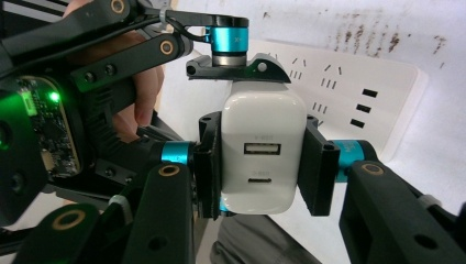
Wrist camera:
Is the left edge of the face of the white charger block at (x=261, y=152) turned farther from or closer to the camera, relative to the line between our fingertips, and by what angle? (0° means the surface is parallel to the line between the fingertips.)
2° farther
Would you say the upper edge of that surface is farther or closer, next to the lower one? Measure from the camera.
Closer
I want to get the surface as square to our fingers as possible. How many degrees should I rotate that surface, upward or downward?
Turn it 2° up
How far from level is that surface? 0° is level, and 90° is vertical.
52°
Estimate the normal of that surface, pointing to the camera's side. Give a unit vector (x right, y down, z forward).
x=-0.02, y=0.33, z=-0.94
